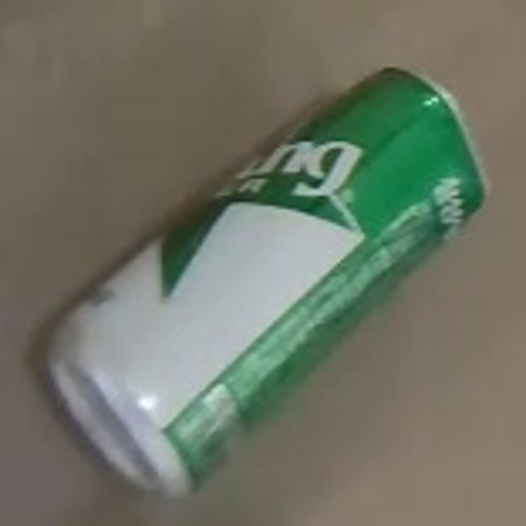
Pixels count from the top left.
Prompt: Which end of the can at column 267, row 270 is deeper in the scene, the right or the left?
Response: right

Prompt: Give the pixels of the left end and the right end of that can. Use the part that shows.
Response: column 95, row 446 and column 451, row 100

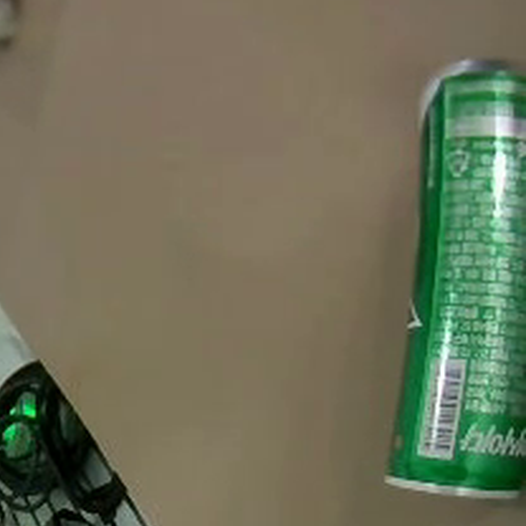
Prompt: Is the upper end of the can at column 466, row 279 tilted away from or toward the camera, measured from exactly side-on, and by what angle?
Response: away by 10 degrees

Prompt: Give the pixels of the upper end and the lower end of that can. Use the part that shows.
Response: column 455, row 64 and column 453, row 494

